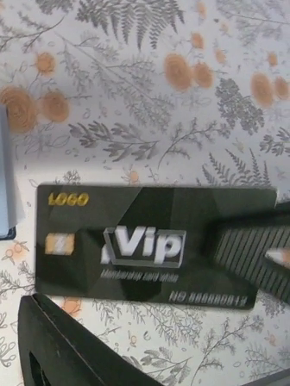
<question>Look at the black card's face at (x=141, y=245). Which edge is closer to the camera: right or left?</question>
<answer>The left edge.</answer>
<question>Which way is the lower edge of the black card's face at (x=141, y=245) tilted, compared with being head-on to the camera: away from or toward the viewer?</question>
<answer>Away from the viewer.</answer>
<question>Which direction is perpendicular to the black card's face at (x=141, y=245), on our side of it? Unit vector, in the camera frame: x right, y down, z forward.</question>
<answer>[0.27, 0.30, -0.92]</answer>
